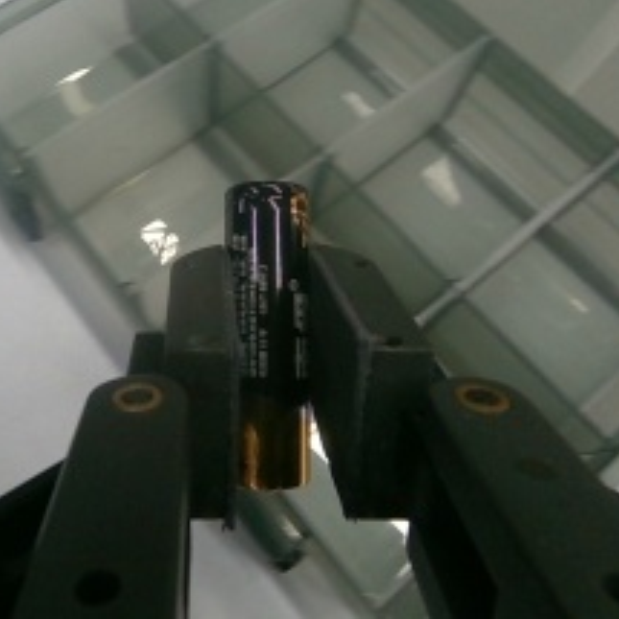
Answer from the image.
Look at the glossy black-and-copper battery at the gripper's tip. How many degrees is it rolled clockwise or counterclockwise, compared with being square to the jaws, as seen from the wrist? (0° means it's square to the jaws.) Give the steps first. Ends: upper (275, 182); lower (275, 488)
Axis, lower to upper (right, down, forward): x=-0.01, y=-1.00, z=0.08
Fingers: x=-0.15, y=-0.36, z=0.92
Result: 0 degrees
